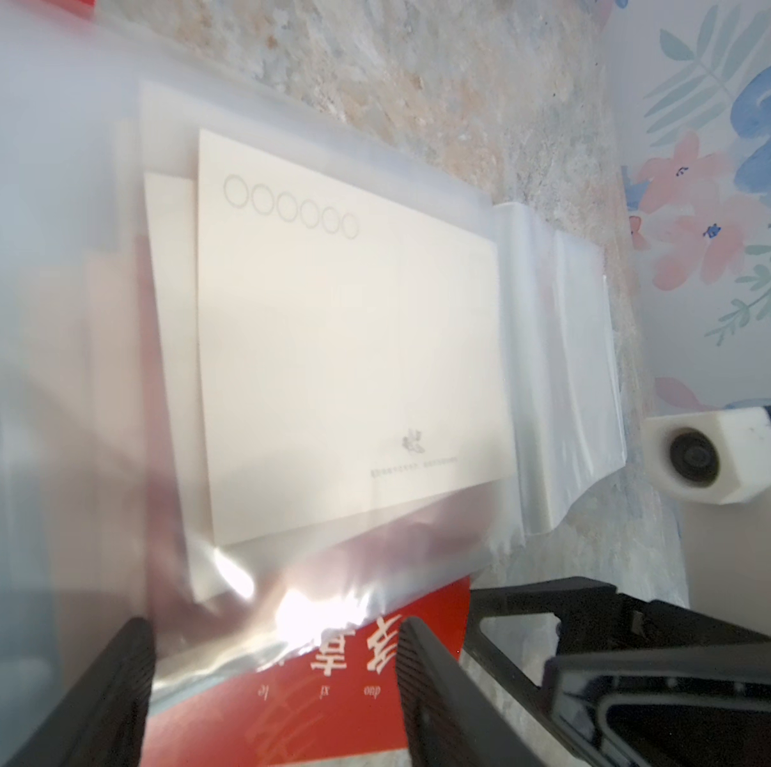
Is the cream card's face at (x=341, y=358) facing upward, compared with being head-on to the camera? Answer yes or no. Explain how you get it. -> Normal (right, down, forward): [0.77, -0.12, -0.62]
Result: Yes
